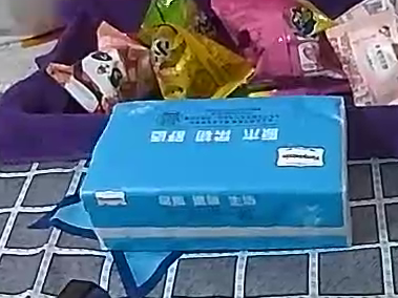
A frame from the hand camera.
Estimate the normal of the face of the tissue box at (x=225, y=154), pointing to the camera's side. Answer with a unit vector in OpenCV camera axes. (-0.17, -0.69, -0.70)
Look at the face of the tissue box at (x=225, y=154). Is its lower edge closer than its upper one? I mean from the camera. yes
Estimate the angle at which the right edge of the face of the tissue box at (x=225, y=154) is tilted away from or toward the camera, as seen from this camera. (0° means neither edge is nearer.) 11° toward
